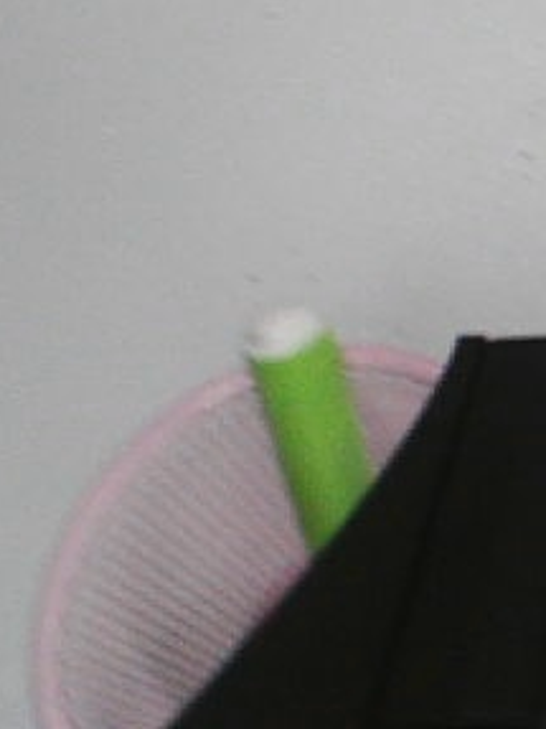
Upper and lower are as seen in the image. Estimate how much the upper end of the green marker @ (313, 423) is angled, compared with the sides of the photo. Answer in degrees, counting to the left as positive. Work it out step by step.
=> Ends: upper (282, 311); lower (345, 539)
Result: 15
